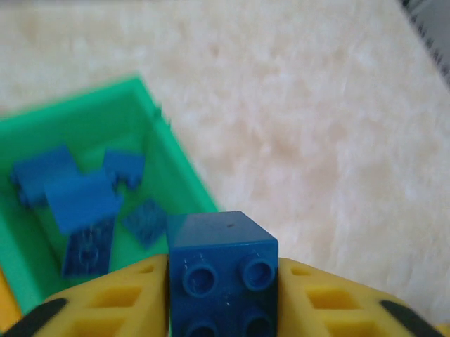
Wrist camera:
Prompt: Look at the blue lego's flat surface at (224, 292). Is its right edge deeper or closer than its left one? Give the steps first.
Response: Normal (right, down, forward): x=0.19, y=0.05, z=-0.98
Result: Deeper

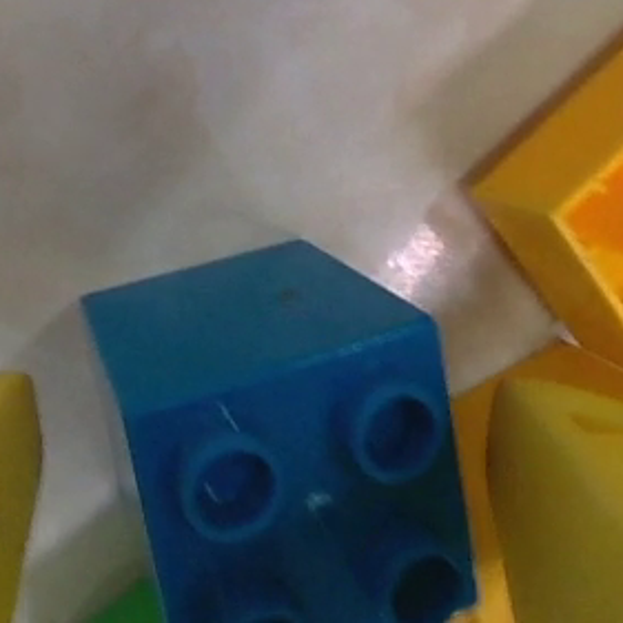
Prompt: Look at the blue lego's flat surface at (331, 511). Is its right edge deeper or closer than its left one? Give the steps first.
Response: Normal (right, down, forward): x=0.32, y=0.24, z=-0.92
Result: Deeper

